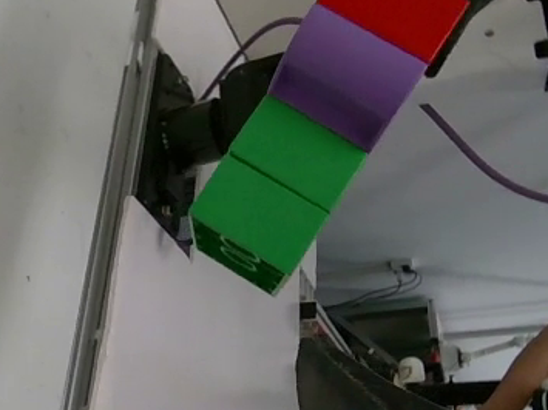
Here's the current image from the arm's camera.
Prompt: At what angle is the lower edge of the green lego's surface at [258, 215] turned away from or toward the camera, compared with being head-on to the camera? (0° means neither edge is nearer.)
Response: Toward by 11°

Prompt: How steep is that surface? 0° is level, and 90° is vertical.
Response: 66°

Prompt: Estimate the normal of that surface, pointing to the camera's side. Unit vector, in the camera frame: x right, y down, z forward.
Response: x=0.08, y=-0.21, z=-0.97

